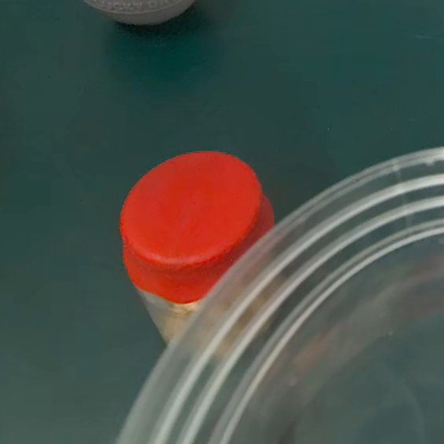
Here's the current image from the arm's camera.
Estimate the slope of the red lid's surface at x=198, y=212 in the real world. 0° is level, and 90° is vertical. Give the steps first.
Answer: Normal (right, down, forward): x=-0.18, y=-0.51, z=-0.84
Up: x=-0.16, y=-0.52, z=-0.84
Result: 2°
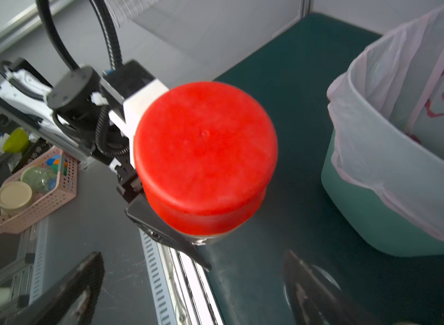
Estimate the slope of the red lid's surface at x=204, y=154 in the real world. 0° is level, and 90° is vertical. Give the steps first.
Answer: Normal (right, down, forward): x=0.07, y=-0.39, z=-0.92
Up: x=-0.19, y=-0.49, z=-0.85
Result: 17°
